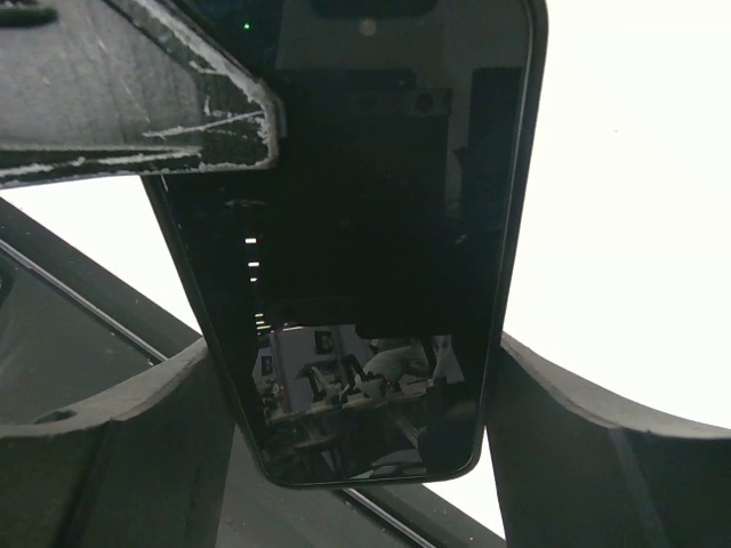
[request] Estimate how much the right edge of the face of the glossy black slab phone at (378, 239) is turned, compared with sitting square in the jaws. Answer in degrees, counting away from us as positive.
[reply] 1
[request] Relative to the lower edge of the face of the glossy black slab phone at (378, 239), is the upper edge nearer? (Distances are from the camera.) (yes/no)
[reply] Yes
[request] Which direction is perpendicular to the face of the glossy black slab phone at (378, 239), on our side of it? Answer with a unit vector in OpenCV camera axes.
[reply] (0.01, 0.55, -0.84)
